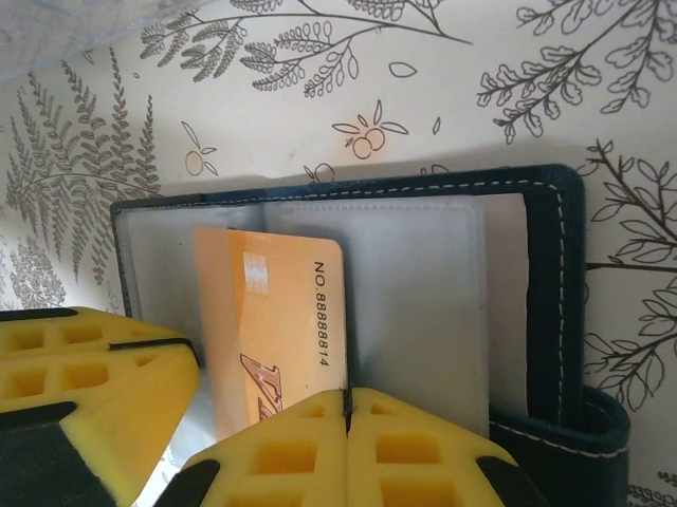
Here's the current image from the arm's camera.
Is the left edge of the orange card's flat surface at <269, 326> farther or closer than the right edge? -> farther
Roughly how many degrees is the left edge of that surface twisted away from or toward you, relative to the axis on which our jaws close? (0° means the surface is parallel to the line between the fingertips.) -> 38 degrees away from me
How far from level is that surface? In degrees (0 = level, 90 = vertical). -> 3 degrees
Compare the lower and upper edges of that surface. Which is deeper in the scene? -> the lower edge
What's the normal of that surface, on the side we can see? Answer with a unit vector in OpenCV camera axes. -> [-0.61, 0.20, -0.77]
